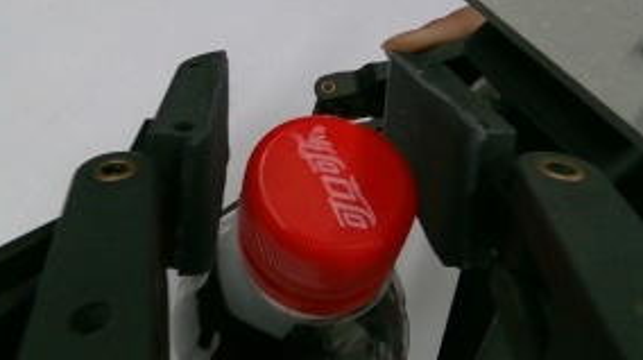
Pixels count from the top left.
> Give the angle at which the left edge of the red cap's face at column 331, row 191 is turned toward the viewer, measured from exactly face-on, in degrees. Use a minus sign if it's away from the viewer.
13
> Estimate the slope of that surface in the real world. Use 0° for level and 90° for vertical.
8°
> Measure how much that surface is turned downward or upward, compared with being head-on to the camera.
35° upward
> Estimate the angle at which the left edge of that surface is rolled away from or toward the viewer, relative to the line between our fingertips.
6° toward the viewer
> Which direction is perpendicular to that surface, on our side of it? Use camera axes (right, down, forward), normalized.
(0.17, -0.59, -0.79)
